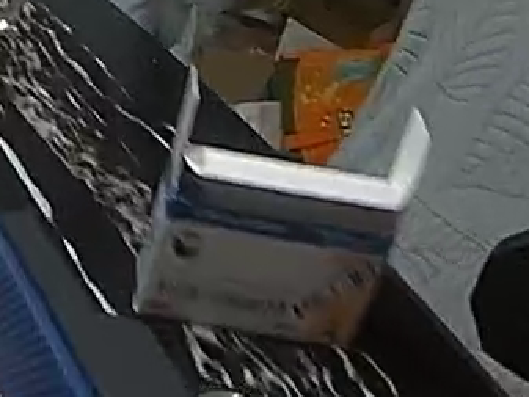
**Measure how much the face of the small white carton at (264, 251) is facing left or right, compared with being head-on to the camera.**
Right by 5 degrees

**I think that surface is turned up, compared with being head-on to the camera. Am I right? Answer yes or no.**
No

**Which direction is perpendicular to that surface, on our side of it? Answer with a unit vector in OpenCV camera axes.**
[0.08, 0.58, -0.81]

